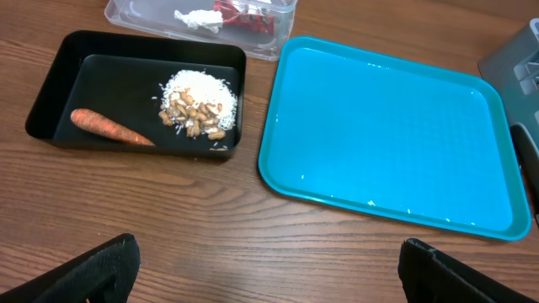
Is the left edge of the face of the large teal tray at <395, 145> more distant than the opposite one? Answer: No.
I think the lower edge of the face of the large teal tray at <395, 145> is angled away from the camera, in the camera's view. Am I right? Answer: No.
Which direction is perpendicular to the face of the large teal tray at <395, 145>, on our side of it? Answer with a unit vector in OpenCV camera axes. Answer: [0.13, -0.42, -0.90]
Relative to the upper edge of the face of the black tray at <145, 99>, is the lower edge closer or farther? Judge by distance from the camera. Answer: Closer.
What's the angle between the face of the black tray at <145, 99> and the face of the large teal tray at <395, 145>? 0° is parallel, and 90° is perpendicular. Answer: 1 deg.
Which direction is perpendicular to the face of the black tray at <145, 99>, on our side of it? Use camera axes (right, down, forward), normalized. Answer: [0.12, -0.42, -0.90]
